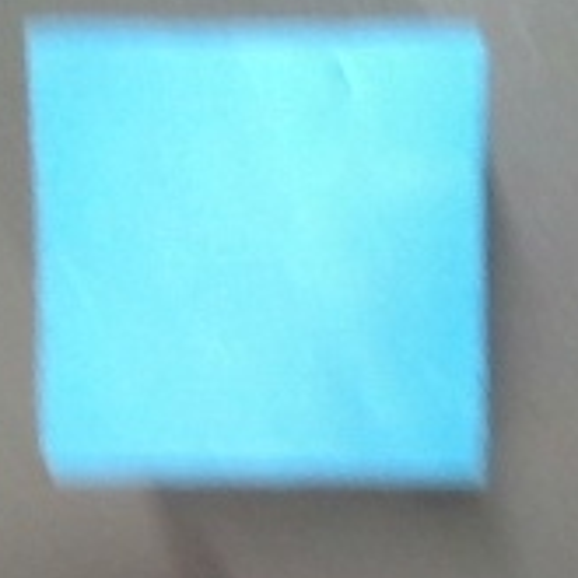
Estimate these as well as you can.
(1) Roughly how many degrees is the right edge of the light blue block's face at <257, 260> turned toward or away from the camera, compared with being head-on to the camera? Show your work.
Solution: Normal (right, down, forward): (-0.11, -0.02, -0.99)
Result: 8 degrees toward
